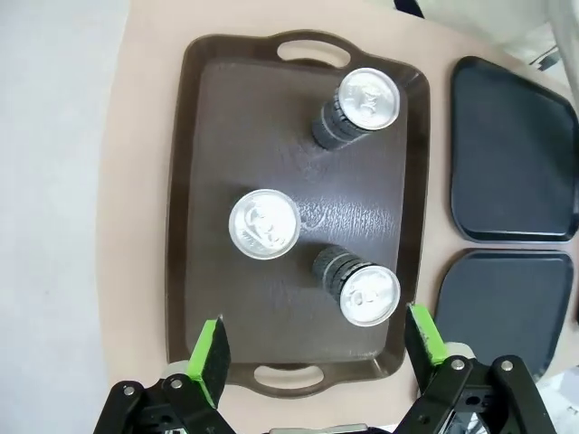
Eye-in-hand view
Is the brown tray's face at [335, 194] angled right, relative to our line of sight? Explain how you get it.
Normal (right, down, forward): x=0.15, y=0.08, z=-0.99
Result: Yes.
